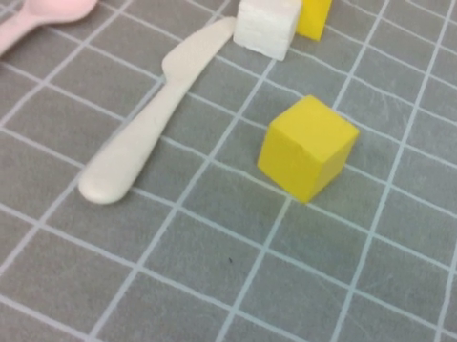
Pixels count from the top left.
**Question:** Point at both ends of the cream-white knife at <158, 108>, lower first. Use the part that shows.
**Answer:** <94, 204> and <224, 9>

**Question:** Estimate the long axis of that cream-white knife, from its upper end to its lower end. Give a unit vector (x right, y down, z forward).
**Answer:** x=-0.31, y=0.65, z=-0.69

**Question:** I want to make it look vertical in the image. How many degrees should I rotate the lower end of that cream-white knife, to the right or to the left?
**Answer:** Turn it 34 degrees to the right.

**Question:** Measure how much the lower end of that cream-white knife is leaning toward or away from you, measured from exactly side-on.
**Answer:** 48 degrees toward me.

